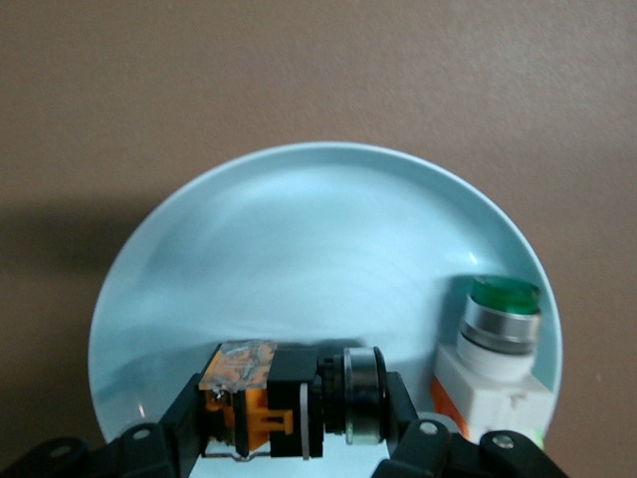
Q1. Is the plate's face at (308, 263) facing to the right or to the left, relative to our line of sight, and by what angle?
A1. To the right by 1°

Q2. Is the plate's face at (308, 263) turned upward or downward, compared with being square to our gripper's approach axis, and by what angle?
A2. Downward by 9°

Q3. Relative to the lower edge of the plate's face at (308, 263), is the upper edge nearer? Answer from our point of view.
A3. Yes

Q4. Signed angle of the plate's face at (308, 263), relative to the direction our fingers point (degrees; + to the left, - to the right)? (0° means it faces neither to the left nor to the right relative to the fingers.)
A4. -3

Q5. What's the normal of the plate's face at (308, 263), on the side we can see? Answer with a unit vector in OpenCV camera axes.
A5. x=0.04, y=0.23, z=-0.97

